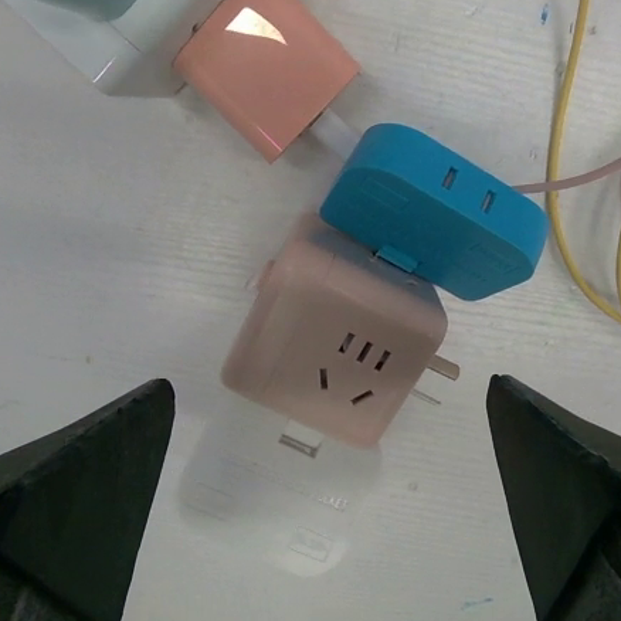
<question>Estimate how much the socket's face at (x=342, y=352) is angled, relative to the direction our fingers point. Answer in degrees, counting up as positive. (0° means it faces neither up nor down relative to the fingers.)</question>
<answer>28</answer>
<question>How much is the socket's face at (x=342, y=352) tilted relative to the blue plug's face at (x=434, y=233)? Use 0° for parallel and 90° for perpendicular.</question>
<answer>42 degrees</answer>
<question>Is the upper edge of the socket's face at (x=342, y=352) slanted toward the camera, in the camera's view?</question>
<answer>yep</answer>
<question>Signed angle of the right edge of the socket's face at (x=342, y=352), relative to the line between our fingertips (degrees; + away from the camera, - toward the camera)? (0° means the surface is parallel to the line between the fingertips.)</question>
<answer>-1</answer>
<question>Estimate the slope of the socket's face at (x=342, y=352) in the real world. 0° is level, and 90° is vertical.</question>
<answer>2 degrees</answer>
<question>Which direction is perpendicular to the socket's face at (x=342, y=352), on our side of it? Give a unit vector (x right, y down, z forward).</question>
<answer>x=-0.08, y=0.38, z=-0.92</answer>
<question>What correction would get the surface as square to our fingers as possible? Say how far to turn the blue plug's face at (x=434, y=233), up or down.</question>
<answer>turn it 12 degrees up</answer>
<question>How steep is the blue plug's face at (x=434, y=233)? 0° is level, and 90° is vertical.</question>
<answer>44 degrees</answer>
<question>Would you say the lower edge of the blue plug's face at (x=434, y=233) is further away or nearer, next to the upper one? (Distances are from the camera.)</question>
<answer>further away</answer>
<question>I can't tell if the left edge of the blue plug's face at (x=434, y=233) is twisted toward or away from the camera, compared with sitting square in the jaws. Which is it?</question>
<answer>away</answer>
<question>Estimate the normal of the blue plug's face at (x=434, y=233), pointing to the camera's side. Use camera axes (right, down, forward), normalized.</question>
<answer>x=-0.35, y=0.84, z=-0.42</answer>
